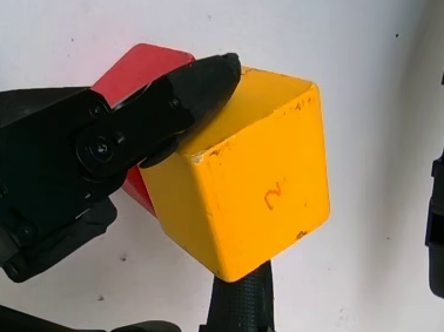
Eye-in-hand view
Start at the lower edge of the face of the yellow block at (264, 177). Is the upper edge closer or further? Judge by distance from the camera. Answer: closer
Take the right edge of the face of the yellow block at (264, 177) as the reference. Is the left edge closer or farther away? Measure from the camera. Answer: closer
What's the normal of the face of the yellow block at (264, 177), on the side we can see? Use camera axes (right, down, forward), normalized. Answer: [0.65, 0.22, -0.73]
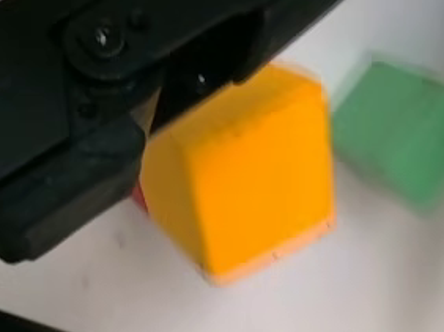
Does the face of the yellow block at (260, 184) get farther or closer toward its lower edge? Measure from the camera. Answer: farther
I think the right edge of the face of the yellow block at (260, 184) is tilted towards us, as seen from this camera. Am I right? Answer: no
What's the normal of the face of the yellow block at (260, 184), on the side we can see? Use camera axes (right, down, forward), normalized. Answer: [0.48, 0.37, -0.79]
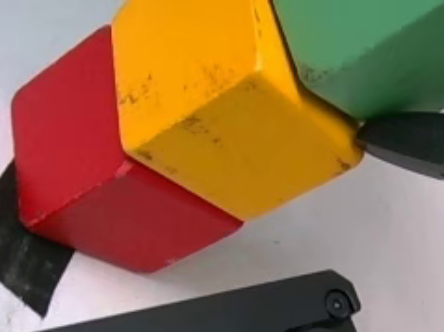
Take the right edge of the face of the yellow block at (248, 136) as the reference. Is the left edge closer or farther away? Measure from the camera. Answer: closer
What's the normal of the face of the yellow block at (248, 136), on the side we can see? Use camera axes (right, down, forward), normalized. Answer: [0.10, 0.81, -0.58]
